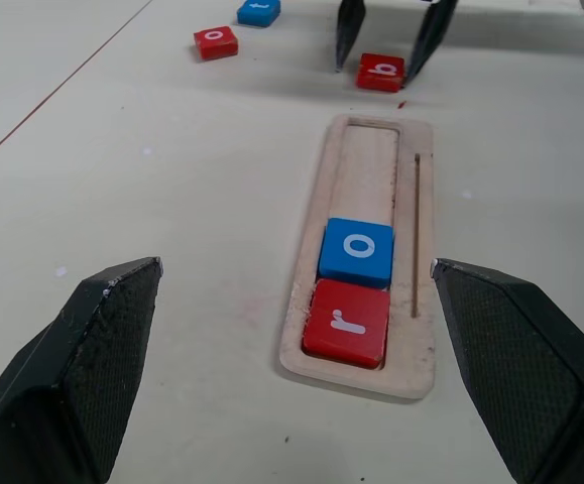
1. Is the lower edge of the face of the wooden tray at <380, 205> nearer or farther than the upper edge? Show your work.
Normal (right, down, forward): (-0.04, -0.63, -0.78)
Result: Nearer.
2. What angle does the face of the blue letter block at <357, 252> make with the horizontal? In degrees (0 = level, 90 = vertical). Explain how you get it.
Normal (right, down, forward): (0.01, -0.60, -0.80)
Up: (0.01, -0.62, -0.79)
Result: 1 degree.
